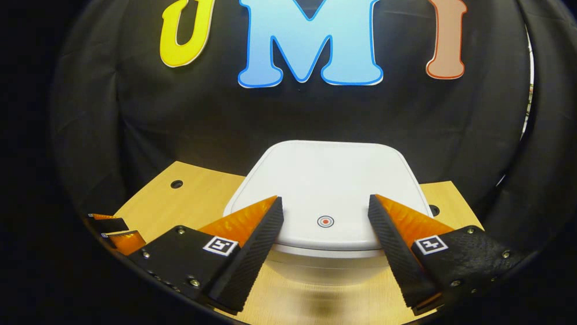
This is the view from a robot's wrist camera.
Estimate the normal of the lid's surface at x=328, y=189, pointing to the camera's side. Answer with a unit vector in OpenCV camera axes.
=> x=-0.10, y=-0.81, z=-0.57
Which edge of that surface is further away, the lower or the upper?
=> Upper
